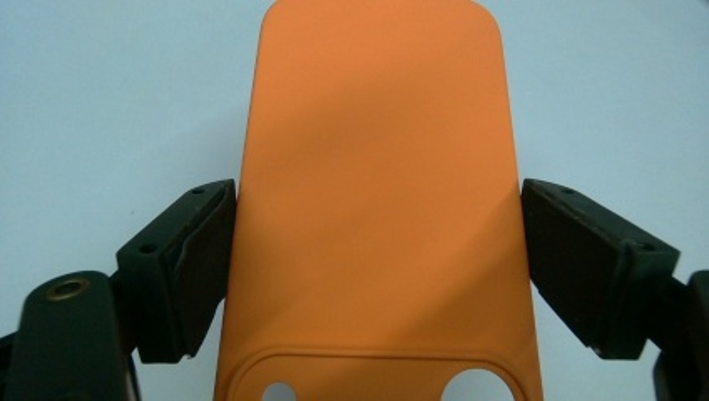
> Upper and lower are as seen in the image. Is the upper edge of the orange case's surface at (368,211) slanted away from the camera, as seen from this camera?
Yes
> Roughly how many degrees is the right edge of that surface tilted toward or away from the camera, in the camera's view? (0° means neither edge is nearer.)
Away from the camera by 5°
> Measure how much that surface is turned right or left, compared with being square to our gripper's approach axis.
Right by 3°
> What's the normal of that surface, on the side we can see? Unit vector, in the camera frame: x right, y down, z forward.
[0.05, -0.25, -0.97]
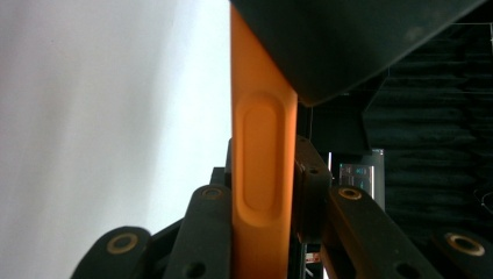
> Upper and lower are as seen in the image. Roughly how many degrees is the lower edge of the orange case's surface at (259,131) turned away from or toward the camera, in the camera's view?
Away from the camera by 15°
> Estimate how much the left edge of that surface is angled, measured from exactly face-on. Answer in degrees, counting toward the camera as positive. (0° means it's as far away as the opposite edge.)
-1
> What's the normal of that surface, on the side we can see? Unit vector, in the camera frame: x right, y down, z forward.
[-0.07, 0.29, -0.95]
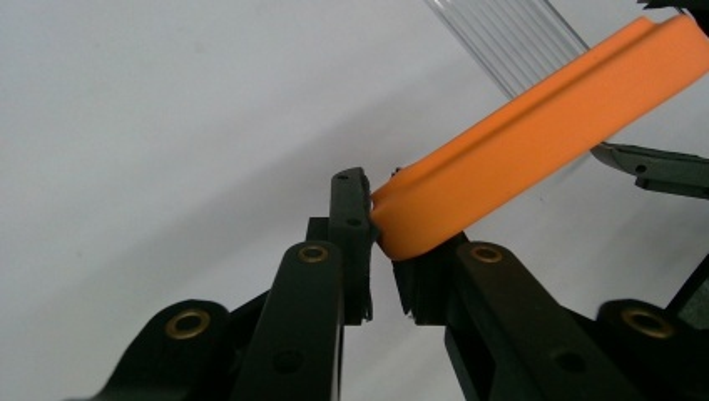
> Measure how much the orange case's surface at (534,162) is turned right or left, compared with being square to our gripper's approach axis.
Left by 7°
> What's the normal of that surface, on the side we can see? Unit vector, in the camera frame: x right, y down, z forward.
[-0.12, 0.08, -0.99]
